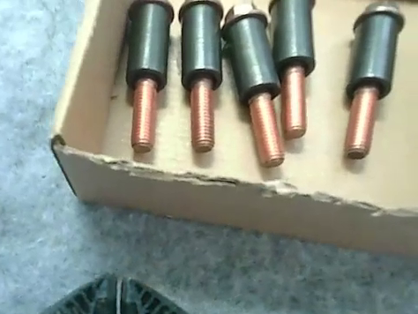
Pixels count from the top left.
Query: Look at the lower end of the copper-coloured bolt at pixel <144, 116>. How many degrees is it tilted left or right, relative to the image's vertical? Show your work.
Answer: Ends: lower <142, 153>; upper <145, 78>
Result: 2° left
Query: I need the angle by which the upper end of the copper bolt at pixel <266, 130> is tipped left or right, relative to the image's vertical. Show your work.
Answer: Ends: upper <258, 94>; lower <274, 166>
Result: 12° left
